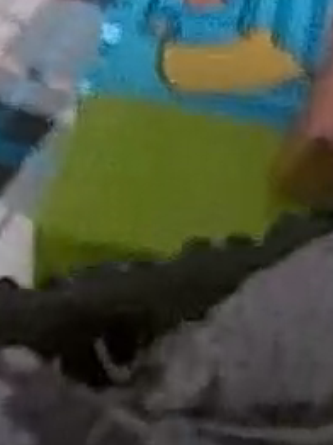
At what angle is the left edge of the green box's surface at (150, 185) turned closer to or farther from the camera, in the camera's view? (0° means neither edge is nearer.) Closer by 5°.
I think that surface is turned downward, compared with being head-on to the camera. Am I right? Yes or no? No.
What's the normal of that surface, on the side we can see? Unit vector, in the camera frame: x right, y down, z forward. (0.08, -0.62, -0.78)
